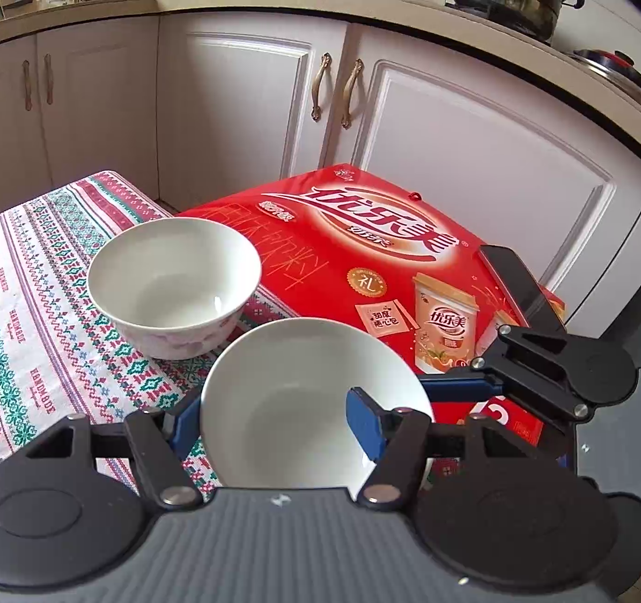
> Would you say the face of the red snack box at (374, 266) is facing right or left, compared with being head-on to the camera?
right
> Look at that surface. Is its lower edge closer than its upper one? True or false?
true
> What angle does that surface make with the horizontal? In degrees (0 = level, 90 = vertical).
2 degrees
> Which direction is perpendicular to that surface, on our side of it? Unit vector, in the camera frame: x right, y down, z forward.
(0.24, -0.68, -0.69)
